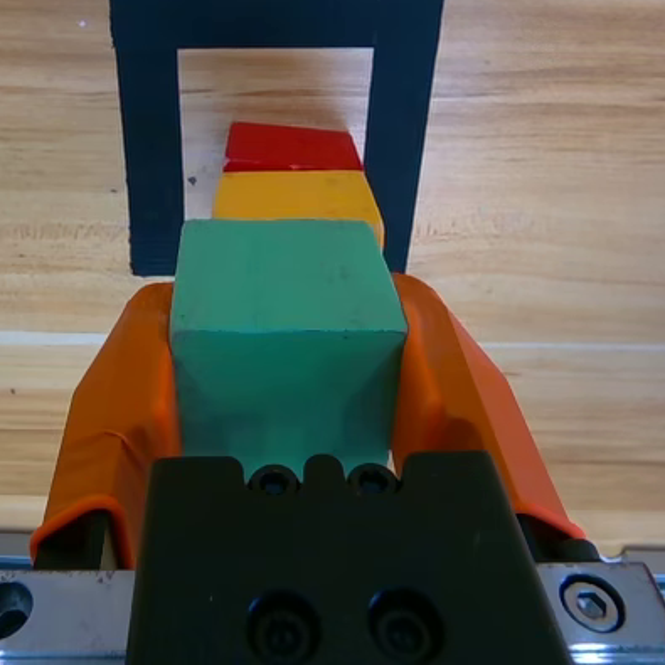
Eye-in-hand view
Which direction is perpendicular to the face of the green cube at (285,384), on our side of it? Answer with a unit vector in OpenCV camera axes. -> x=0.11, y=0.59, z=-0.80
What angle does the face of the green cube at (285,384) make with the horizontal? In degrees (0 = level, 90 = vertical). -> 3 deg.
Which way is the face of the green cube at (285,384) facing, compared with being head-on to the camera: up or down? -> Down.
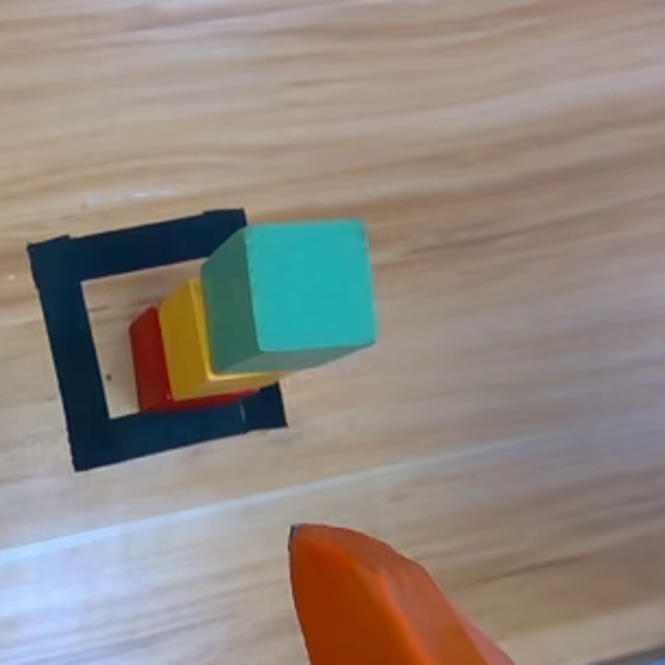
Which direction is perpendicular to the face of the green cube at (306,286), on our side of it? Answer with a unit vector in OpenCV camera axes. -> x=0.47, y=-0.19, z=-0.86
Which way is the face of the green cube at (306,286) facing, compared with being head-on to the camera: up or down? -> Up.
